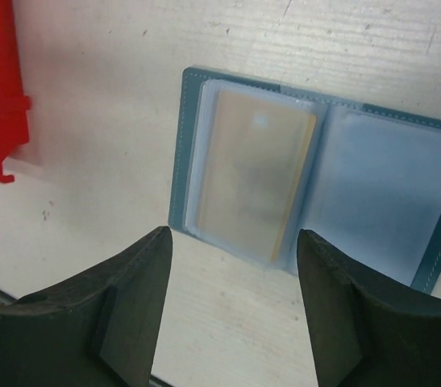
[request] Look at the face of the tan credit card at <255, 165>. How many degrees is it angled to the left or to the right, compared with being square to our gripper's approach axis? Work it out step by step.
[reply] Normal (right, down, forward): (-0.41, 0.31, -0.86)
Fingers: (0.03, -0.77, 0.64)
Result: 25 degrees left
